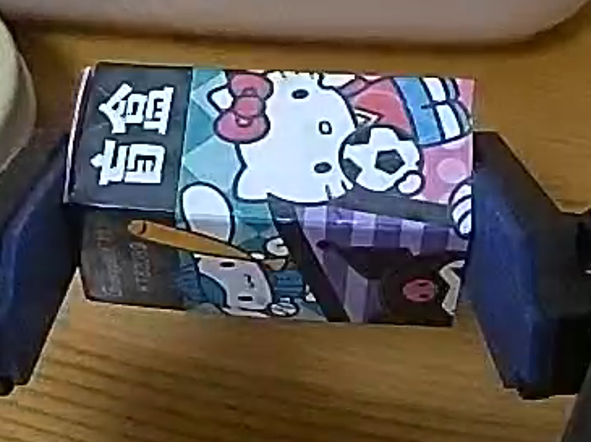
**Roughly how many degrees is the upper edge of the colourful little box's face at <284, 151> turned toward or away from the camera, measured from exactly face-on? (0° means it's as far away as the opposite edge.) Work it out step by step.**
Normal (right, down, forward): (-0.01, -0.60, -0.80)
Result: away by 40 degrees

